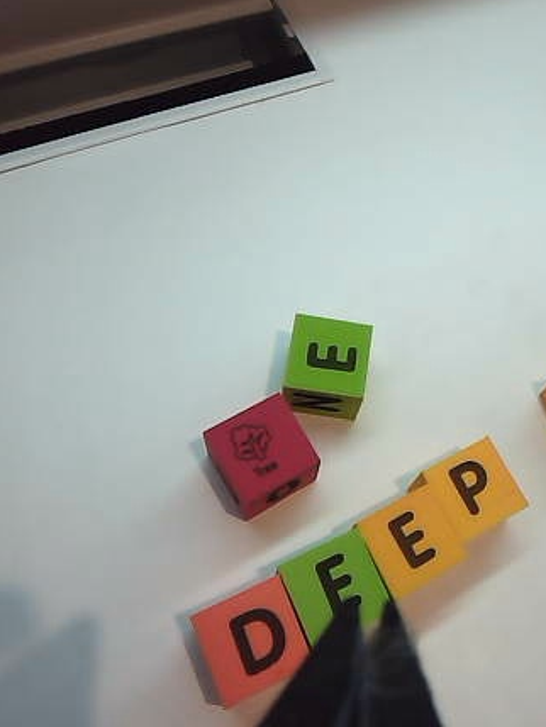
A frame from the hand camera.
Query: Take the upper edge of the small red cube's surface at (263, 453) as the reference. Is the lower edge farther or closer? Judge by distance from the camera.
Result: closer
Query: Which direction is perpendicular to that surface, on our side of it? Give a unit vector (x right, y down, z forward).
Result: (0.00, -0.34, -0.94)
